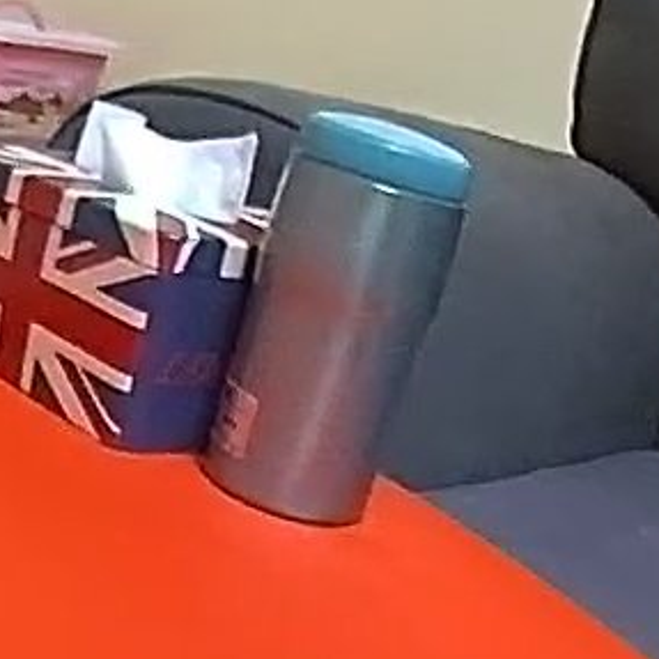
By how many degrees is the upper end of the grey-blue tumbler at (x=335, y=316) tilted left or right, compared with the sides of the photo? 17° right
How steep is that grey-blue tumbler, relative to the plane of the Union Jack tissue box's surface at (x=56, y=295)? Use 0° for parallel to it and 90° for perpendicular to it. 1°
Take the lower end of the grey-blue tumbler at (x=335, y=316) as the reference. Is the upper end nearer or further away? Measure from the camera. nearer
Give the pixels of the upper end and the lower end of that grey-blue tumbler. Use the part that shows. (x=393, y=123) and (x=276, y=512)
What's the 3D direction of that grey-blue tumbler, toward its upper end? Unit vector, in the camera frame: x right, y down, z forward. x=0.29, y=-0.93, z=-0.21
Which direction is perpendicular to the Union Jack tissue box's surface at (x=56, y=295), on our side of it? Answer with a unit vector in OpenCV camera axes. x=-0.70, y=-0.04, z=-0.71
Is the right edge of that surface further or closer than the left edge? closer
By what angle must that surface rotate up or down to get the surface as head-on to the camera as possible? turn it 1° down
